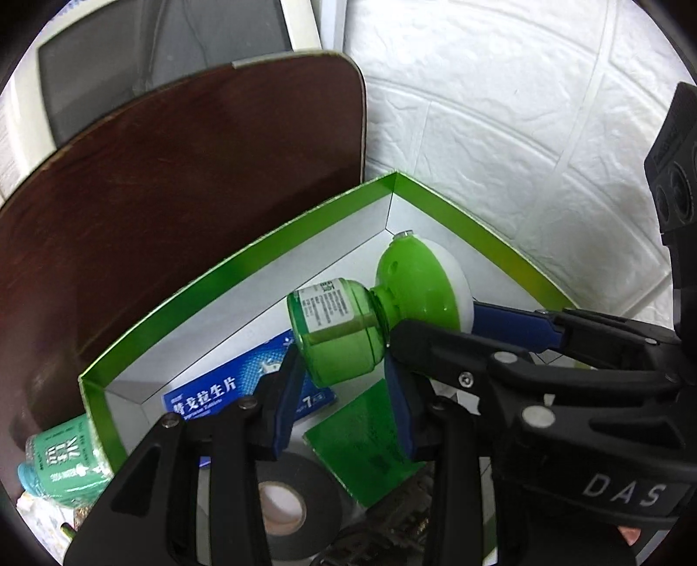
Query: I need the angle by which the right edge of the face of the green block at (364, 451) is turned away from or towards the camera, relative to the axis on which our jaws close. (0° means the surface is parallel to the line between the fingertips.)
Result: 2 degrees away
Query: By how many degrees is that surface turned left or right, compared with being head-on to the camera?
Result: 5 degrees right
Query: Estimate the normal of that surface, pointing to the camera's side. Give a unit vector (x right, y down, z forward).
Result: (0.04, -0.56, -0.83)
